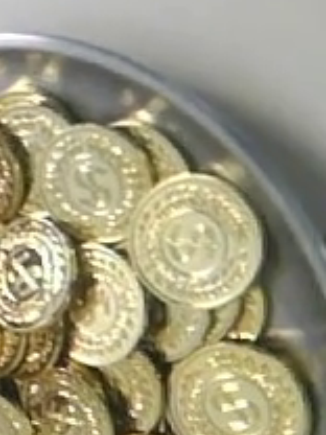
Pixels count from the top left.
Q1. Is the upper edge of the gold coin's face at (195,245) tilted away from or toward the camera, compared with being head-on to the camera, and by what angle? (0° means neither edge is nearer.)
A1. Toward by 10°.

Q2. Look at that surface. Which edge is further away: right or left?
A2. Left.

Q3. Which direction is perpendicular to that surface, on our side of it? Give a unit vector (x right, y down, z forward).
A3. (-0.53, 0.14, -0.84)

